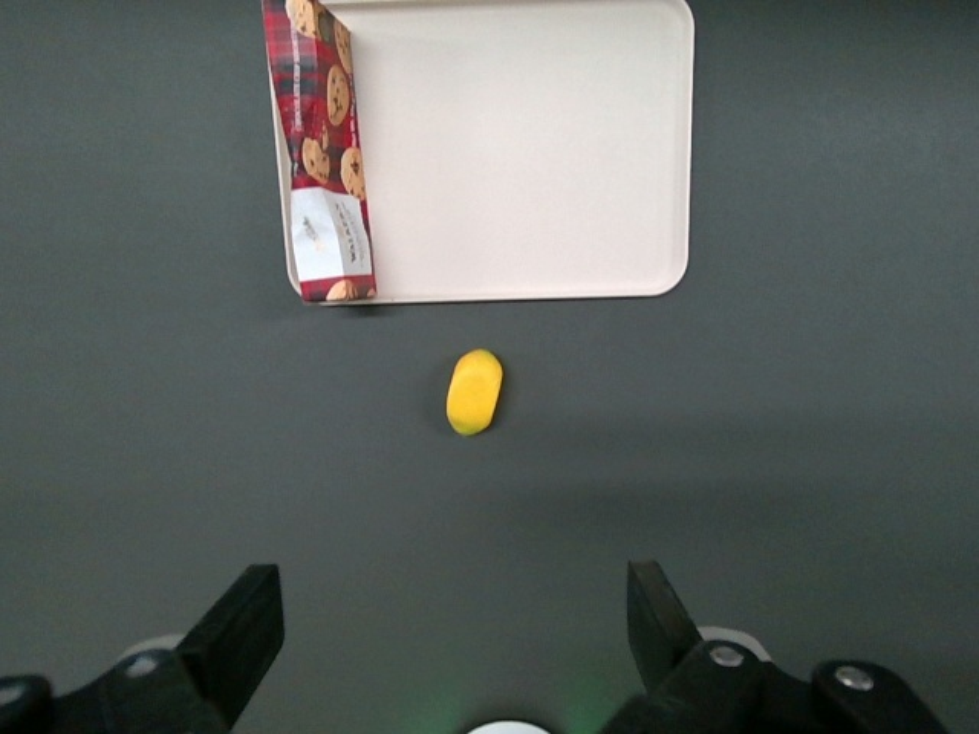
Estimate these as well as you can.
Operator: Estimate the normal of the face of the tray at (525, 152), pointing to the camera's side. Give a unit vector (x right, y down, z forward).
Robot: (-0.06, 0.17, -0.98)
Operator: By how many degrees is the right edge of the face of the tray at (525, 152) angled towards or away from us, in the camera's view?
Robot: 0 deg
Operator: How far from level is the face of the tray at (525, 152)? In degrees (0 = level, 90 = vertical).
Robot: 3 deg
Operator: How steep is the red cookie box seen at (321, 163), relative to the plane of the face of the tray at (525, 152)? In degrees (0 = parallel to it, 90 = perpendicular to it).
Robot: 2 deg
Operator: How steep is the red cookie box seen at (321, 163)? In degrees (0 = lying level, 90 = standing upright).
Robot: 2 deg
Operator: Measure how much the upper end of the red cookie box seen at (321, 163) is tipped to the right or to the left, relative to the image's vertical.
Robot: To the left by 7 deg
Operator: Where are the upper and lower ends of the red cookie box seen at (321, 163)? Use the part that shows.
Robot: (303, 0) and (337, 301)
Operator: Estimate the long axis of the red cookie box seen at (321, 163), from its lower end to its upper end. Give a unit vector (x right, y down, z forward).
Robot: (-0.06, -0.98, -0.21)
